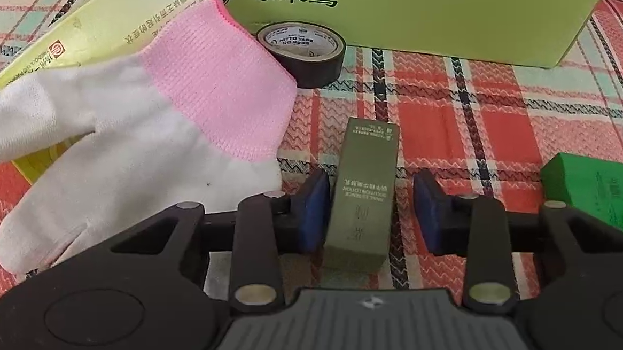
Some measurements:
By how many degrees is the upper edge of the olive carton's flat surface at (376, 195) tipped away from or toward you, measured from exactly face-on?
away by 28°

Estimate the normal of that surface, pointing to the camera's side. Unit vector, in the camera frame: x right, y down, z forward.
(-0.03, -0.51, -0.86)

